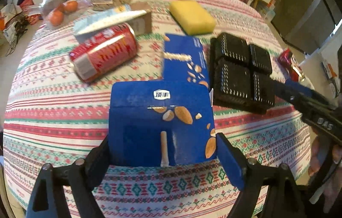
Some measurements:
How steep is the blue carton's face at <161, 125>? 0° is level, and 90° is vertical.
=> 3°
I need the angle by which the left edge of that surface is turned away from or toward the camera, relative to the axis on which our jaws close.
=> 6° toward the camera
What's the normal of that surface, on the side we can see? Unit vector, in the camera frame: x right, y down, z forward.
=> x=0.16, y=-0.23, z=-0.96
